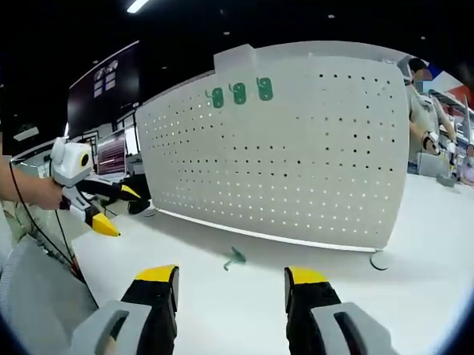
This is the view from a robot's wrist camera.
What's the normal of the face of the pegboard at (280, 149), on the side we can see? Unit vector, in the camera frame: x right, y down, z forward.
[-0.46, 0.29, -0.84]
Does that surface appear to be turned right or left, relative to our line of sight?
Left.
